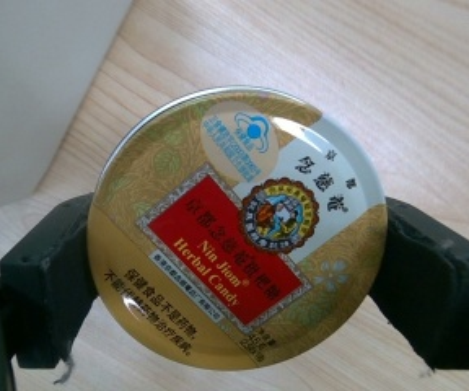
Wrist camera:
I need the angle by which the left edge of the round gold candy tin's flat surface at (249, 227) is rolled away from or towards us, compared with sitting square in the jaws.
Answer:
Towards by 1°.
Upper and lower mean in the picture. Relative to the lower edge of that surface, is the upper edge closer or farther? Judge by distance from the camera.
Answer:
Closer.
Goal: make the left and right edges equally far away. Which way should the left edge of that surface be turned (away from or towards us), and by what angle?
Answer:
Turn it away from us by 9°.
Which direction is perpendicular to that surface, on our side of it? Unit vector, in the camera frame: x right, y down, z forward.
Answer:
[0.11, 0.26, -0.96]
